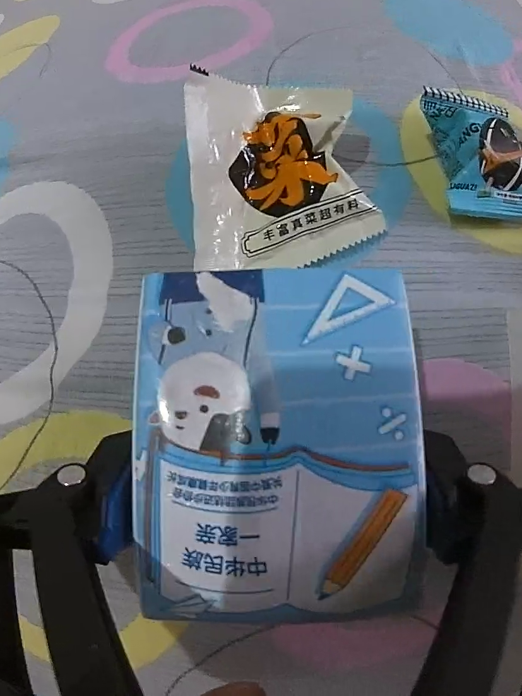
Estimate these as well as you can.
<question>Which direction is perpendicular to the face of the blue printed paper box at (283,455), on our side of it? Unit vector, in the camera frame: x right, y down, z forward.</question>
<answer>(-0.03, -0.23, -0.97)</answer>
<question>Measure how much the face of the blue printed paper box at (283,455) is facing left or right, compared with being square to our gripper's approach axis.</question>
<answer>0°</answer>
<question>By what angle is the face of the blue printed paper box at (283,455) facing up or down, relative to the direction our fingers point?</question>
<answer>36° up</answer>
